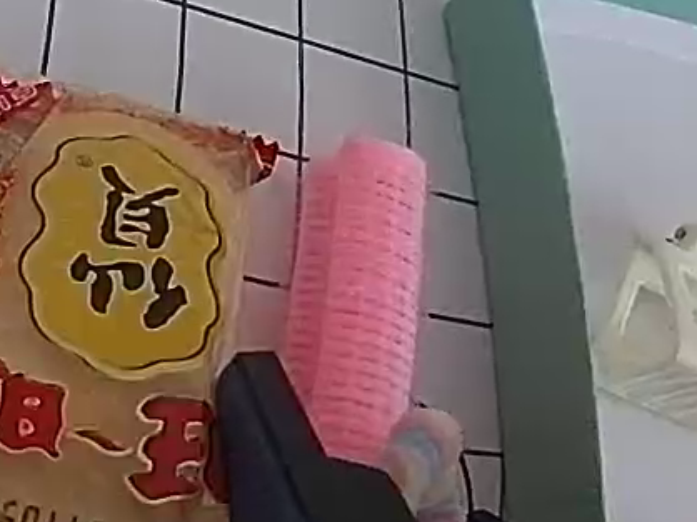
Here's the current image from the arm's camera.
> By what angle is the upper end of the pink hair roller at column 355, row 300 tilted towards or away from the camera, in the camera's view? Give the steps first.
Ends: upper column 360, row 137; lower column 344, row 462
Axis, lower to upper (right, down, forward): [0.03, -0.92, 0.39]
Result: 21° away from the camera.
